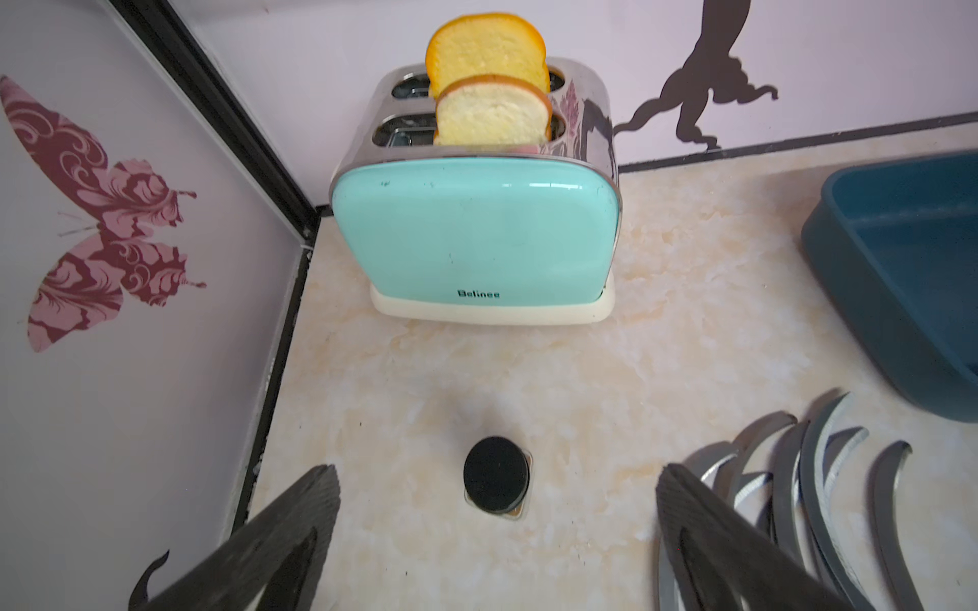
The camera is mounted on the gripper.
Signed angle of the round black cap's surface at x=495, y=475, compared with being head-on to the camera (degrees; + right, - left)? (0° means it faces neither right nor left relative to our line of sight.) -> -5
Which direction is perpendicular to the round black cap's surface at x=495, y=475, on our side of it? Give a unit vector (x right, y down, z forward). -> x=-0.10, y=-0.47, z=-0.88
